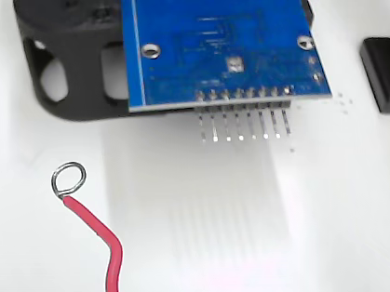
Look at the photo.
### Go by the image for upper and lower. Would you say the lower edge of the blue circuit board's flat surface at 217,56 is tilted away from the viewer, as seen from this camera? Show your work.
Normal (right, down, forward): (0.05, -0.56, -0.83)
Result: no

